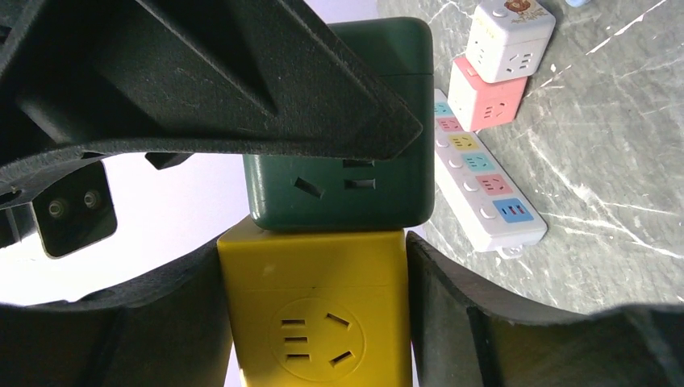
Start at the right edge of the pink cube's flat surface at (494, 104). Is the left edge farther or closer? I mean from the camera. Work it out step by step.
Normal (right, down, forward): x=0.22, y=0.75, z=-0.63
Result: Closer
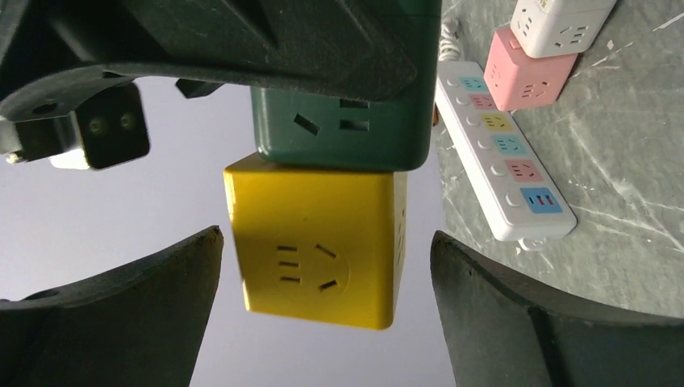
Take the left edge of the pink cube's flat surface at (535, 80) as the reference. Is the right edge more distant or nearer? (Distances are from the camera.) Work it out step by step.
Normal (right, down, forward): x=0.10, y=0.82, z=-0.57
Result: More distant
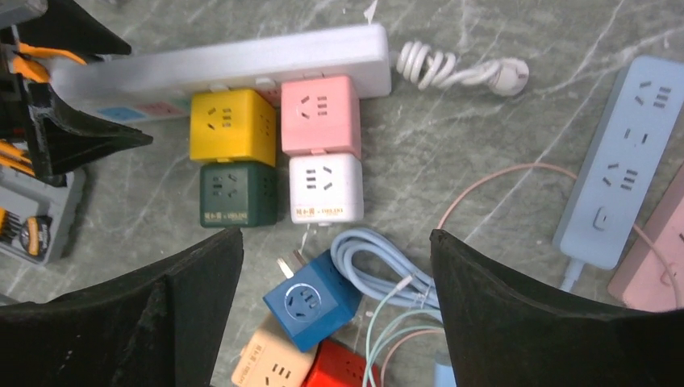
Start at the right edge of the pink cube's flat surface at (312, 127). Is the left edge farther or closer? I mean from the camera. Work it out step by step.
Normal (right, down, forward): x=-0.19, y=-0.06, z=-0.98
Result: Farther
